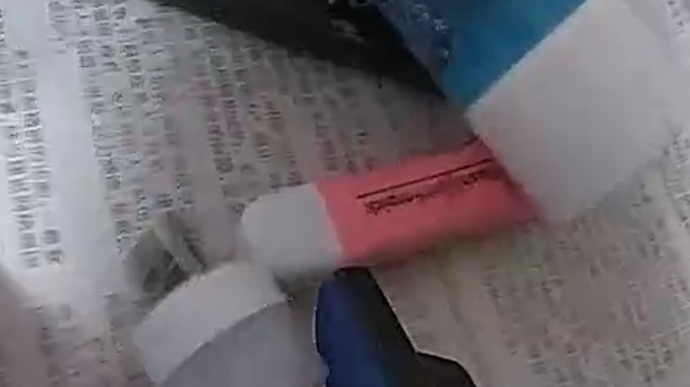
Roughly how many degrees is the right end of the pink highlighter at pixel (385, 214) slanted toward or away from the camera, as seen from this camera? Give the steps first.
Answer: Ends: right (529, 174); left (238, 249)
Axis, left to right (right, down, forward): x=0.88, y=-0.20, z=0.43
Result: 29 degrees away
